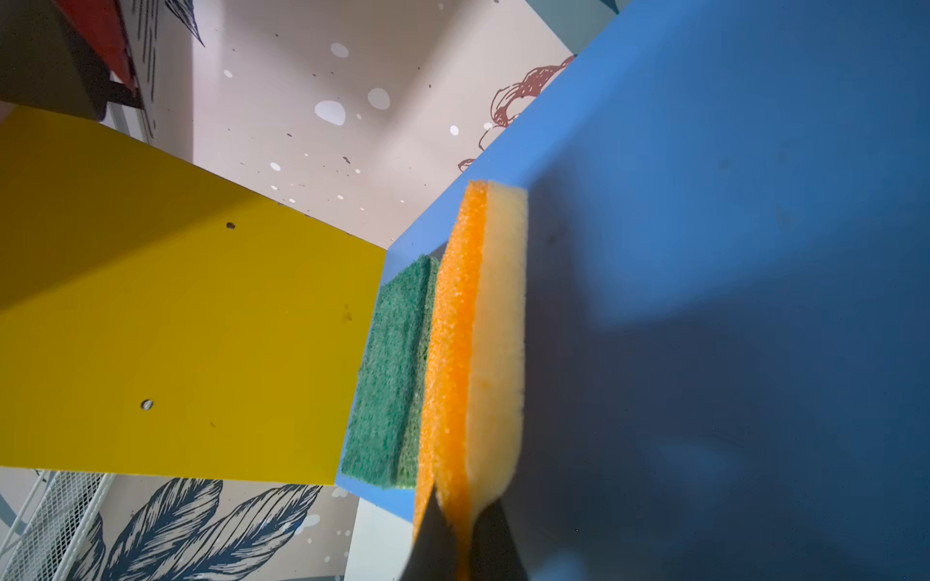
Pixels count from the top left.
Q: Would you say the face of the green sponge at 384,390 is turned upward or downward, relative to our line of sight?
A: up
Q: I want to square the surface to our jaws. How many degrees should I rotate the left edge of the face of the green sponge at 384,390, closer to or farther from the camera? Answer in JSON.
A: {"turn": "closer", "degrees": 53}
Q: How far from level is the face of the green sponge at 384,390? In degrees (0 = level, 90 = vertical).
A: 2°
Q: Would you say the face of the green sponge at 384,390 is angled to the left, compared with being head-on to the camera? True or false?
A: true
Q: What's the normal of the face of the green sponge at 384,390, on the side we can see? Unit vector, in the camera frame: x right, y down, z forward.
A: [-0.79, -0.32, -0.52]
